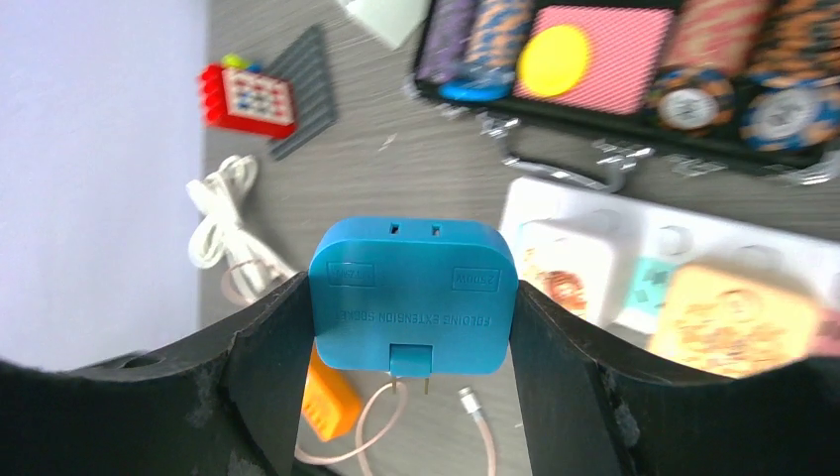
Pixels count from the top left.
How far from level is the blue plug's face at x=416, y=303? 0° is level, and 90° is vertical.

44 deg

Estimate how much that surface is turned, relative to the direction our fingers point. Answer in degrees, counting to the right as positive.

-3

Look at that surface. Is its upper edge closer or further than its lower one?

Closer

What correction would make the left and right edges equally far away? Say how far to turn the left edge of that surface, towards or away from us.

Turn it 4 deg towards us

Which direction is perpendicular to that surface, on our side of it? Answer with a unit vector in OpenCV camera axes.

[-0.05, 0.44, -0.90]

